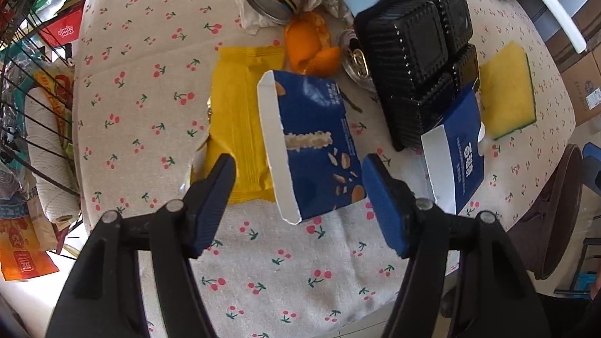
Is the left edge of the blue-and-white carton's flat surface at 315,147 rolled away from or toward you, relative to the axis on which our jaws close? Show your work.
Normal (right, down, forward): [0.53, -0.12, -0.84]
Line between the fingertips: [1.00, 0.00, 0.02]
Result: Toward me.
